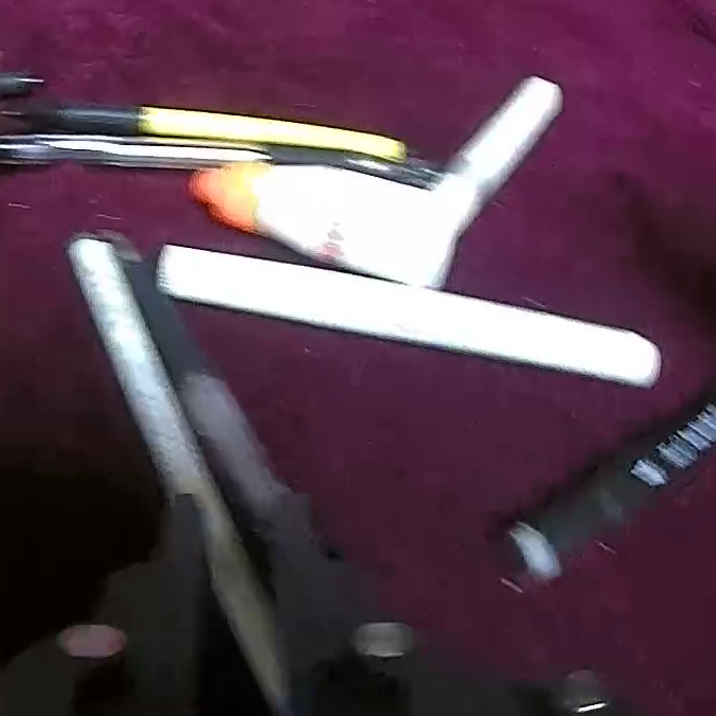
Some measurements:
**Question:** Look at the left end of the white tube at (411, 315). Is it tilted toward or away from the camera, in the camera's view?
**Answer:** Toward the camera.

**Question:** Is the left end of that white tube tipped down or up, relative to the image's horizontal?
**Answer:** Up.

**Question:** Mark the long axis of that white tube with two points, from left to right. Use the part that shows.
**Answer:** (157, 270) and (661, 366)

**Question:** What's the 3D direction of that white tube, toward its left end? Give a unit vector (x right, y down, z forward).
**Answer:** [-0.97, -0.17, -0.18]

